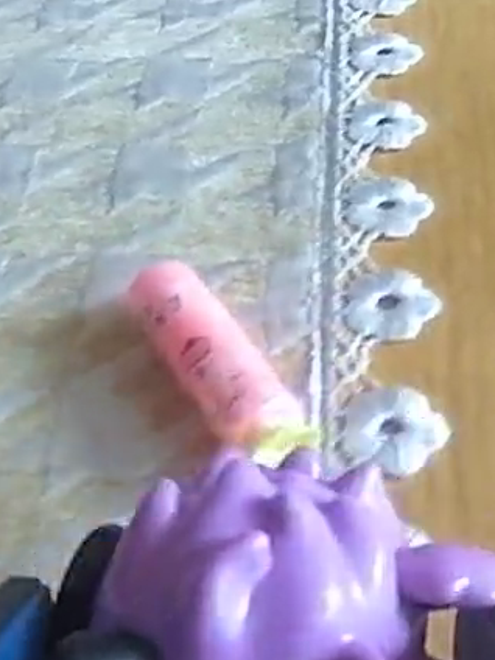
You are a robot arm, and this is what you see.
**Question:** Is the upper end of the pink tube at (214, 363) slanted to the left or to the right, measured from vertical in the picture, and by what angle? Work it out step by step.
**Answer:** Ends: upper (141, 269); lower (287, 458)
Result: to the left by 38 deg

